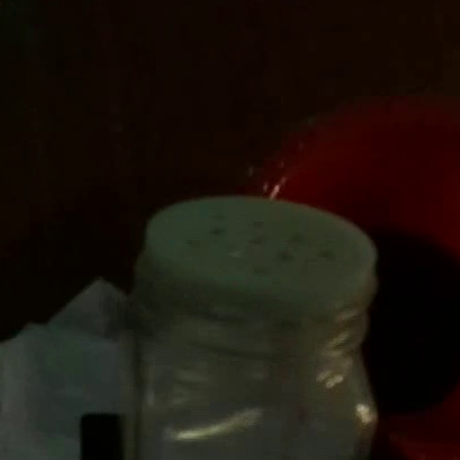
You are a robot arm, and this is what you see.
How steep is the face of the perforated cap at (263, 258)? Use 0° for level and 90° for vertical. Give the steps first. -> Normal (right, down, forward): [0.12, -0.90, -0.42]
Up: [0.19, -0.43, -0.89]
Result: 39 deg
